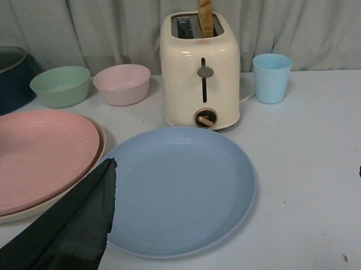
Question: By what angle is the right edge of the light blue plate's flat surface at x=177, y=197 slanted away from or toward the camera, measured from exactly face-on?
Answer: toward the camera by 6 degrees

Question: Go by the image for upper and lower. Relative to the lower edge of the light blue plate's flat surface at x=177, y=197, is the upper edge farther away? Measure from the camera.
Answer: yes

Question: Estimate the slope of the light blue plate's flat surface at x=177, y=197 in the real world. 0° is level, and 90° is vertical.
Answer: 1 degree

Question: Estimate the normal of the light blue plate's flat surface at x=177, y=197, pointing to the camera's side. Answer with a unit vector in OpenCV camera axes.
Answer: (-0.08, -0.77, -0.63)

